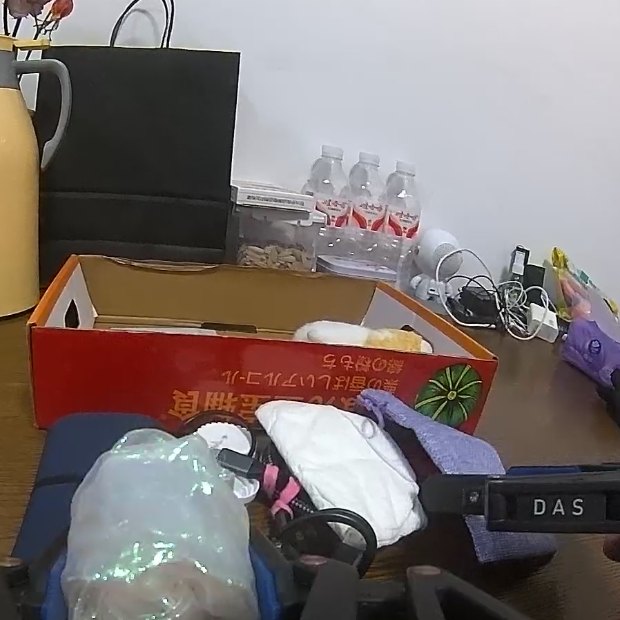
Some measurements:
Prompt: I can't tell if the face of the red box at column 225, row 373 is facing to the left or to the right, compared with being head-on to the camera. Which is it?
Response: to the right

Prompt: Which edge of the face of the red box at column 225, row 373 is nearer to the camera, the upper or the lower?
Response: the upper edge

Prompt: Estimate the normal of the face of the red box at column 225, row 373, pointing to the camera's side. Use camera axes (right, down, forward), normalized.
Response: x=0.29, y=0.34, z=-0.89

